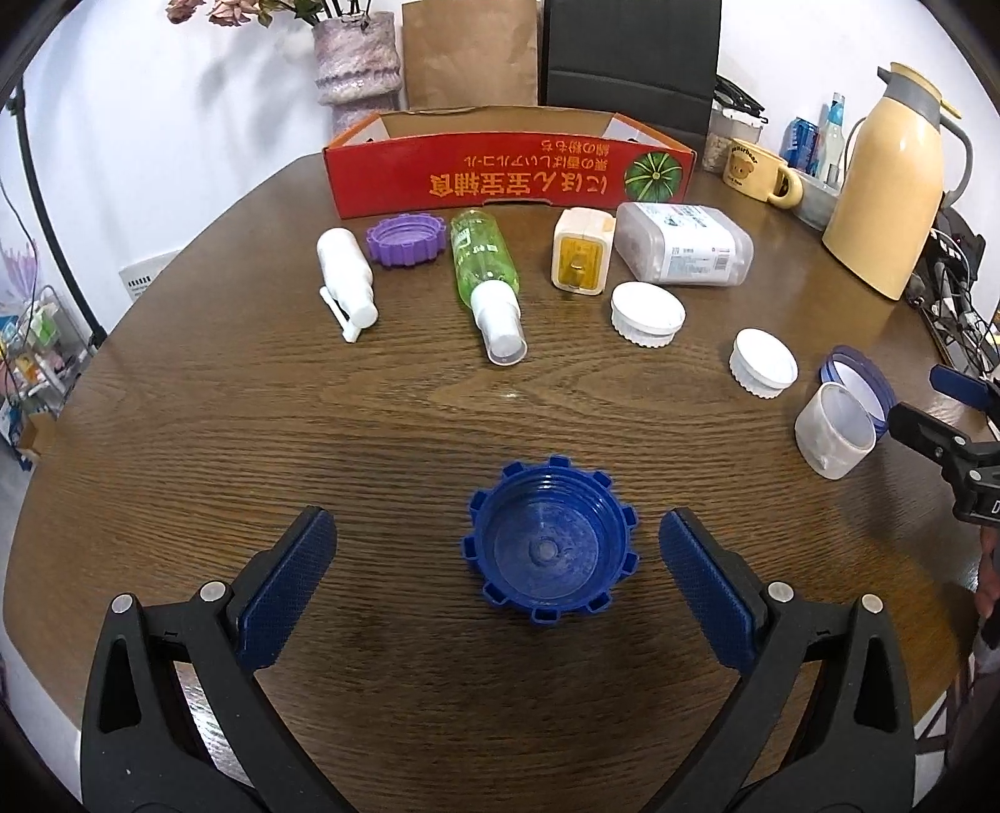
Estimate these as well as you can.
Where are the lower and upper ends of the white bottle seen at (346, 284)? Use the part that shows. (361, 340) and (333, 227)
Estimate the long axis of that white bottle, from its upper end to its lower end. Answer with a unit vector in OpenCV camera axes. x=0.41, y=0.84, z=-0.37
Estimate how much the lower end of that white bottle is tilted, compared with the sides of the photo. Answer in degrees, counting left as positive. -14
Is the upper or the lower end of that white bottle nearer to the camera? the lower end
